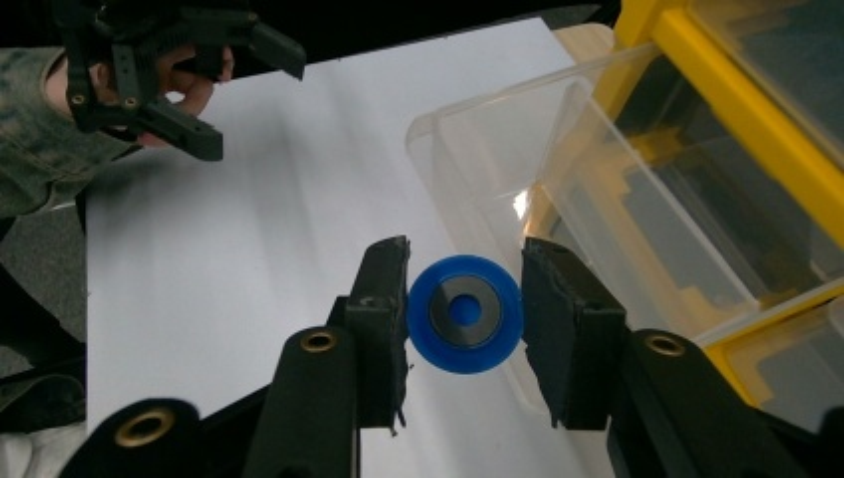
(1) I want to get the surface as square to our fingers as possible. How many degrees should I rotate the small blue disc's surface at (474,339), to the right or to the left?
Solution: turn it right by 16°
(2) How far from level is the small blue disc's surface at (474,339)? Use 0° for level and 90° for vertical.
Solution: 19°
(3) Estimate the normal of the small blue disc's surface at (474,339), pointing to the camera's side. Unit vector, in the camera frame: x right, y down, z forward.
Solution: x=-0.22, y=-0.29, z=-0.93
